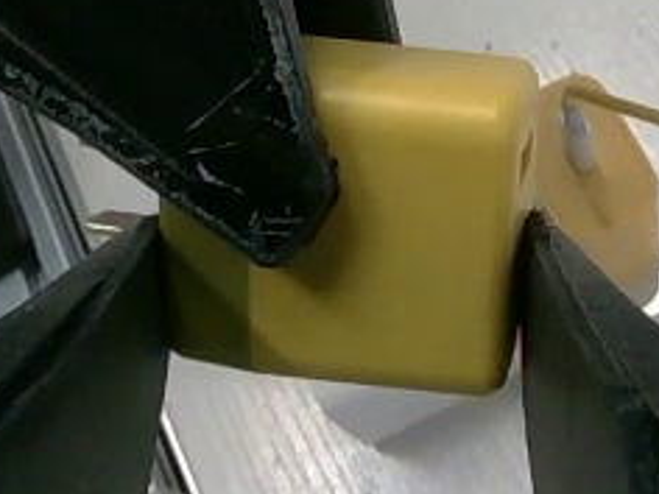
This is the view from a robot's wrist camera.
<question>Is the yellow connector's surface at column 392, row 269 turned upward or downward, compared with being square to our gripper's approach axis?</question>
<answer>Upward.</answer>
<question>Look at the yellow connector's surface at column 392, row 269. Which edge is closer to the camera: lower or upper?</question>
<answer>The upper edge.</answer>
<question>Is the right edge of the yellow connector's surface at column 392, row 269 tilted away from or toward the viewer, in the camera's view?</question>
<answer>Toward the viewer.</answer>
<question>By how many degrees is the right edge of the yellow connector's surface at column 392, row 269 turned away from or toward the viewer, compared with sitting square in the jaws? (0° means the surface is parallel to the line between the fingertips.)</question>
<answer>Toward the viewer by 7 degrees.</answer>
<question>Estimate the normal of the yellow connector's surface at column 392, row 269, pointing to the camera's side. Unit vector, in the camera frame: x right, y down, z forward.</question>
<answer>x=-0.18, y=0.42, z=-0.89</answer>
